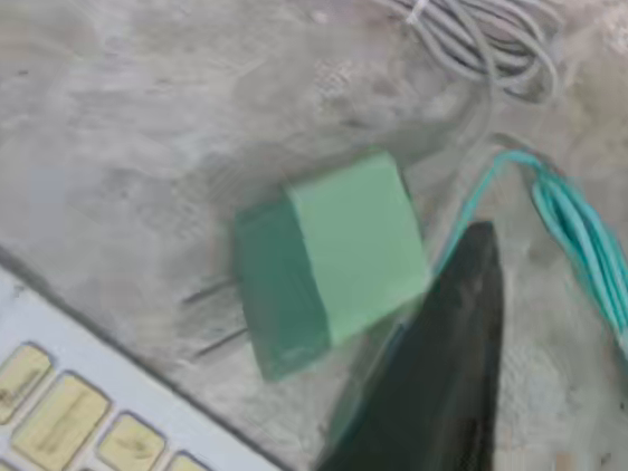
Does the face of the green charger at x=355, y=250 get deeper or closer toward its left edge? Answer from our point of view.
Closer
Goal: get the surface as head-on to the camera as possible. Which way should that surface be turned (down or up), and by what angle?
Turn it down by 12 degrees
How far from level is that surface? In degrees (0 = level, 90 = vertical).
2 degrees
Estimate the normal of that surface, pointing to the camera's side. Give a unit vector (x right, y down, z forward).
x=0.21, y=-0.22, z=-0.95
